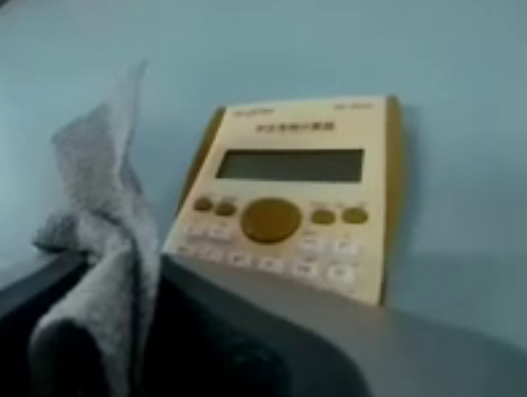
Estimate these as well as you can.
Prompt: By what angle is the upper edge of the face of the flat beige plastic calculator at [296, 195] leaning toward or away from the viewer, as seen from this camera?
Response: Away by 36 degrees

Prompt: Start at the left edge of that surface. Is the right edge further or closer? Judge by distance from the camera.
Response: Closer

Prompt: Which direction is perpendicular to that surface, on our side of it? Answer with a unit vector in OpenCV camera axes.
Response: (-0.26, -0.58, -0.77)

